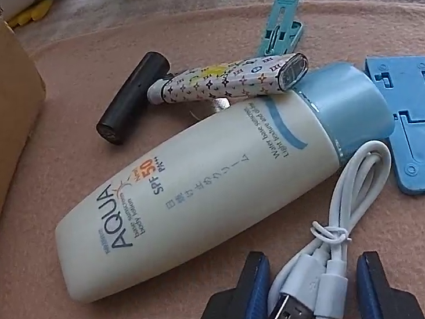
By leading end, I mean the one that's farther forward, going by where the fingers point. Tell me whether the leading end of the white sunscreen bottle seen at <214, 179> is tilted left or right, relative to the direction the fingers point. Right.
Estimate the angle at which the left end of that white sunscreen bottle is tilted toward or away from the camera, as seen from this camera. 0°.
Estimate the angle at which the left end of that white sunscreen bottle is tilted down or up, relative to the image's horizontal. 32° down.
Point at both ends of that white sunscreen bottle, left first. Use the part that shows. <60, 279> and <375, 85>
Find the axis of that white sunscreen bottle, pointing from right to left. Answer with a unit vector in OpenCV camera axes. [-0.86, 0.51, -0.02]
